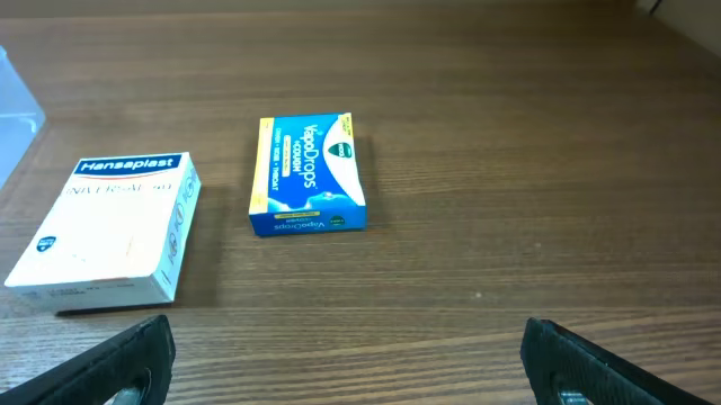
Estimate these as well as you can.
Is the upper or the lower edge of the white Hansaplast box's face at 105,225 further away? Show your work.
Normal (right, down, forward): (0.05, -0.66, -0.75)
Result: Upper
